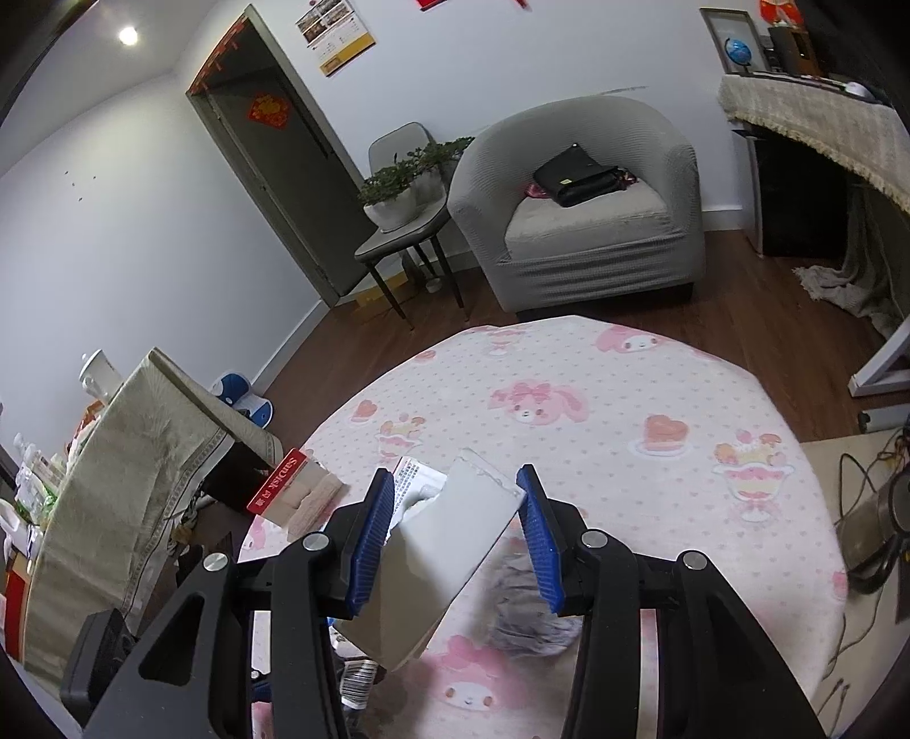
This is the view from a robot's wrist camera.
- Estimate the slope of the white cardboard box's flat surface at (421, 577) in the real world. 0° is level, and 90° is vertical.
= 40 degrees
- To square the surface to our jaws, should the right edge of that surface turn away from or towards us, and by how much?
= turn it 3 degrees towards us
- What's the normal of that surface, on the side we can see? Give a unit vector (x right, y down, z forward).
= [0.06, -0.35, -0.93]
